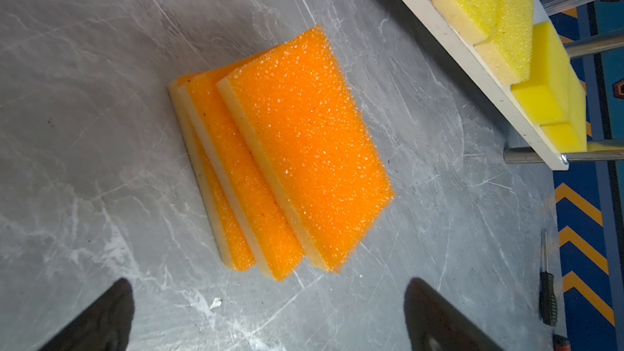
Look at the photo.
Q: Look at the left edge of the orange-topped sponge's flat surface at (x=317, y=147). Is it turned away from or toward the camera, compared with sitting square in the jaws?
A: toward
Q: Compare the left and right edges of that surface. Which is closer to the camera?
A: left
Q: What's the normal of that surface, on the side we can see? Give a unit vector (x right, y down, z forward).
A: (0.62, 0.01, -0.78)
